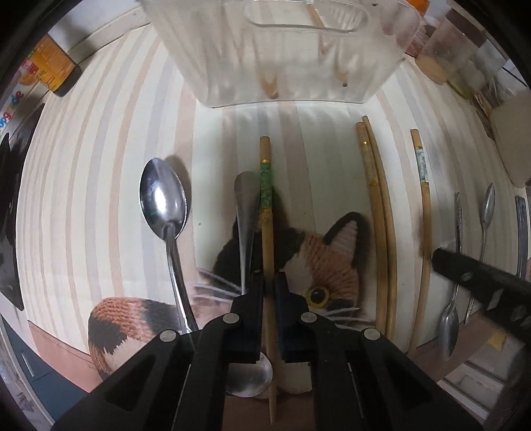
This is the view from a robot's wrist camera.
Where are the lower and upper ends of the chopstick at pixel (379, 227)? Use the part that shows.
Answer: (379, 333) and (358, 122)
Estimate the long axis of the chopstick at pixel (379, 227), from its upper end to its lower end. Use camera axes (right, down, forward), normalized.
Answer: (0.08, 0.99, -0.12)
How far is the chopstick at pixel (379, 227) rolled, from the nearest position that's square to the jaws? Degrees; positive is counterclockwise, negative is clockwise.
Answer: 5
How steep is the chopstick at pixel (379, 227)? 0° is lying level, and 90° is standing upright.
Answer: 1 deg
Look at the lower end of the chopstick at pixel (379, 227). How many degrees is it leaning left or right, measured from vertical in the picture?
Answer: 6 deg right
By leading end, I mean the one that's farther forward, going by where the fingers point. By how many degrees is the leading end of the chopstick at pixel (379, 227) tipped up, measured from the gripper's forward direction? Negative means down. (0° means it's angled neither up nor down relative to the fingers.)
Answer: 70
